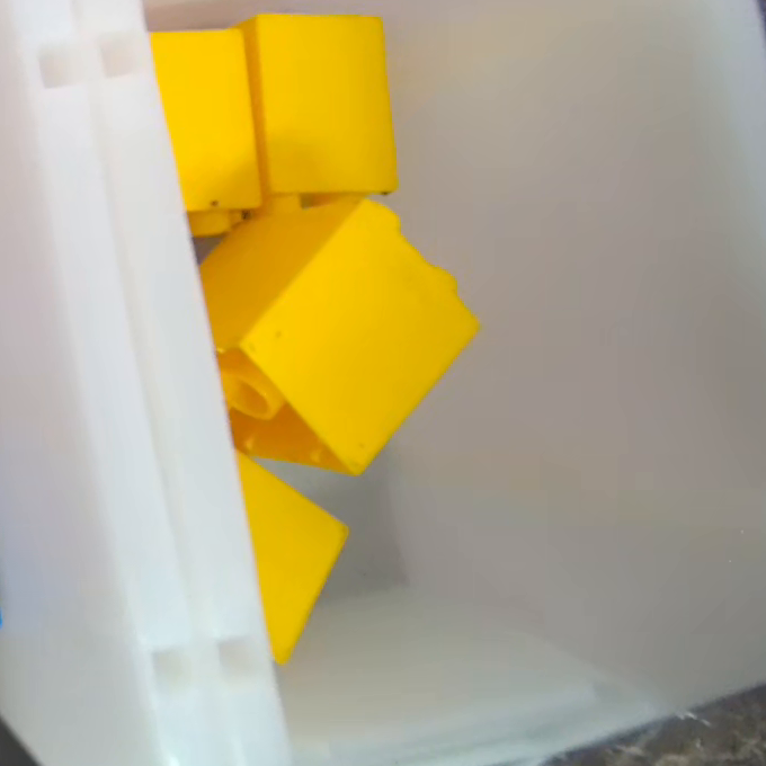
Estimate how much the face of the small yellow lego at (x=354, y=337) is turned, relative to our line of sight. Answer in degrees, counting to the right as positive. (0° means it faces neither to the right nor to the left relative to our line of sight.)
45
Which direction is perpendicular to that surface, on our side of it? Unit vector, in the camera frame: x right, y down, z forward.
x=0.72, y=0.01, z=-0.69
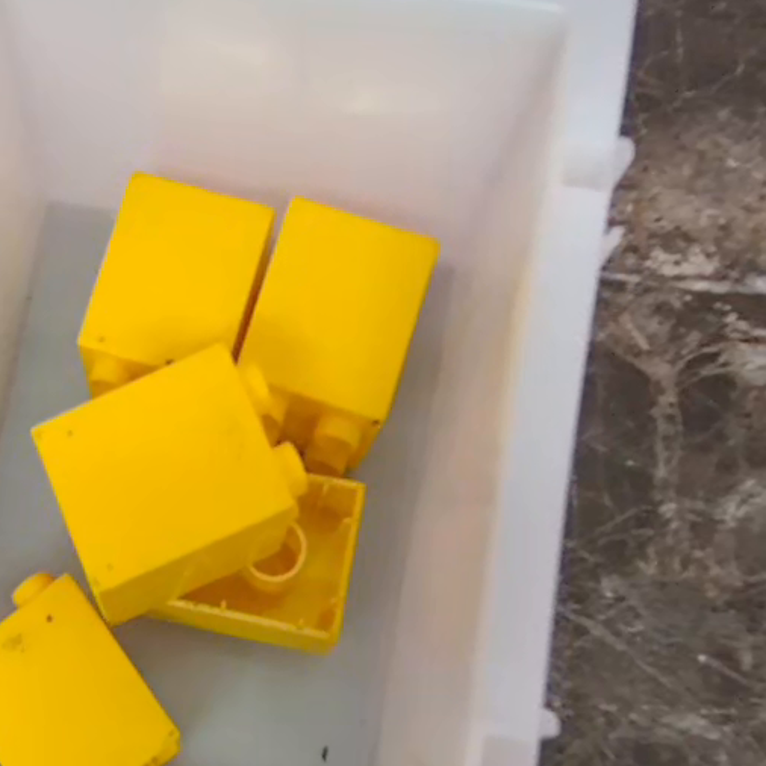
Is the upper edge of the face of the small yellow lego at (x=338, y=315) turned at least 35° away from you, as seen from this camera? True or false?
False.
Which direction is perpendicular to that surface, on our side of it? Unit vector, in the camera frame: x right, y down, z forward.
x=0.17, y=-0.35, z=-0.92
